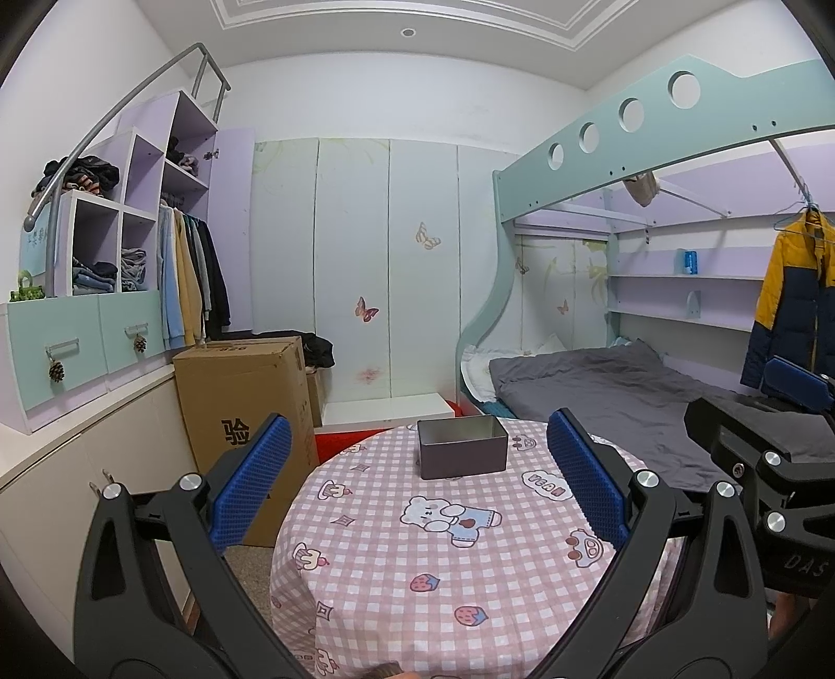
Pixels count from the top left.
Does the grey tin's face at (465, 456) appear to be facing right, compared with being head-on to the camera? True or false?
True
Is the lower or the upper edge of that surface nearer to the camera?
The upper edge
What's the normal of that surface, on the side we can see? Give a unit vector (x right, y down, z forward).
x=0.07, y=0.16, z=-0.99
